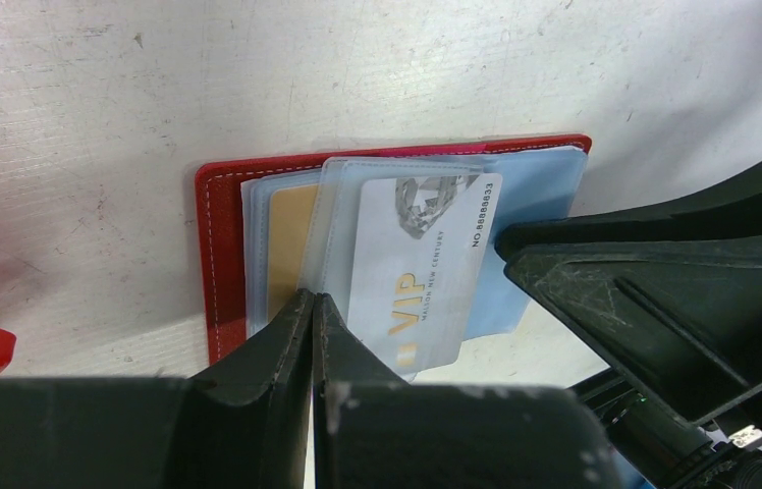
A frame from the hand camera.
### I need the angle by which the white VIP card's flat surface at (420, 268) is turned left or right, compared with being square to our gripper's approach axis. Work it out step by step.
Normal (right, down, forward): [0.42, 0.43, -0.80]
Fingers: [-0.06, -0.77, 0.64]
Result: right by 21 degrees

